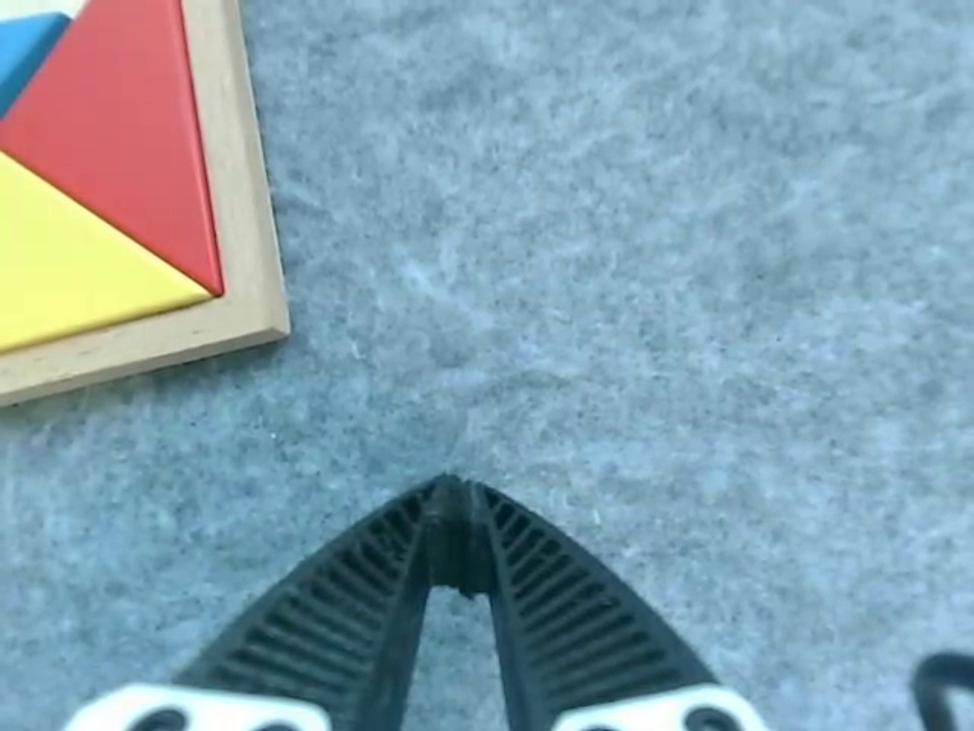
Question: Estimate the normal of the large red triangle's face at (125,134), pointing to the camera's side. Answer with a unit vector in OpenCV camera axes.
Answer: [-0.14, -0.15, -0.98]

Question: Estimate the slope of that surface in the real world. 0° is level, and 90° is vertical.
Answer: 1°

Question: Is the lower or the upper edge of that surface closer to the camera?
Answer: lower

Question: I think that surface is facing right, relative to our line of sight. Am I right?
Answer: nope

